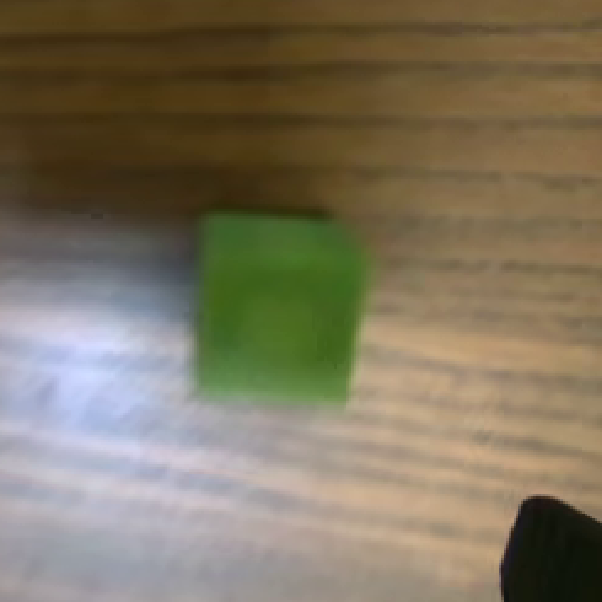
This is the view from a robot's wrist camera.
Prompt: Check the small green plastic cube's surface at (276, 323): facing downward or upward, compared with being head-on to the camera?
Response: Down

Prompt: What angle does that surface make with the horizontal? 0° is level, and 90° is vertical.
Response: 3 deg

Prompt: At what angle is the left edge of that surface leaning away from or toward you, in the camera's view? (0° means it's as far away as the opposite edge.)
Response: 5 deg toward

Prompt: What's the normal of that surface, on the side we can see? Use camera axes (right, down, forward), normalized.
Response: x=0.12, y=0.23, z=-0.97

